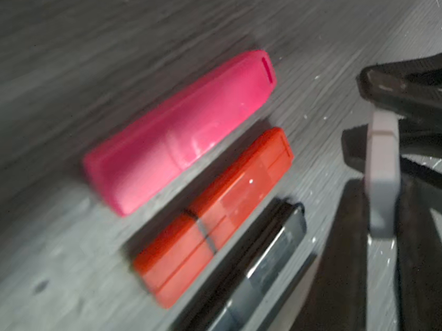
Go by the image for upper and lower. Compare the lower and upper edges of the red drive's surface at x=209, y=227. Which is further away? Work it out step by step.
Normal (right, down, forward): (0.57, 0.25, -0.78)
Result: Lower
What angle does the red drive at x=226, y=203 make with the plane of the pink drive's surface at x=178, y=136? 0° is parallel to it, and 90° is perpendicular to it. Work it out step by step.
Ends: lower x=147, y=288; upper x=288, y=137
Axis, upper to lower (right, down, forward): (-0.72, 0.63, -0.31)
Other normal: (0.55, 0.26, -0.79)
Result: 0 deg
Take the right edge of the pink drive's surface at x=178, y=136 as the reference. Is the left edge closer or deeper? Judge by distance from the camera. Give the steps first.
Normal (right, down, forward): (0.55, 0.26, -0.79)
Result: Closer
